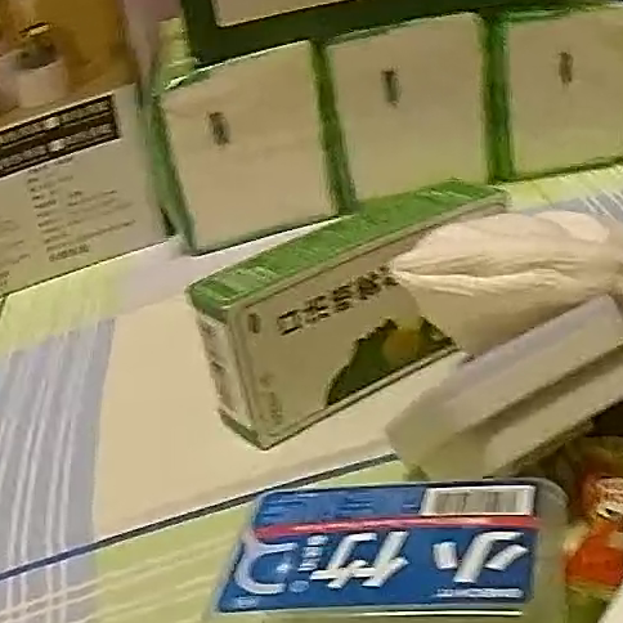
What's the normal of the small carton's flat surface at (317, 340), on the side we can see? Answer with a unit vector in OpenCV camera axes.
x=0.50, y=0.27, z=-0.82

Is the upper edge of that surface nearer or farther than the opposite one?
Nearer.

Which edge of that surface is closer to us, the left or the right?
Left.

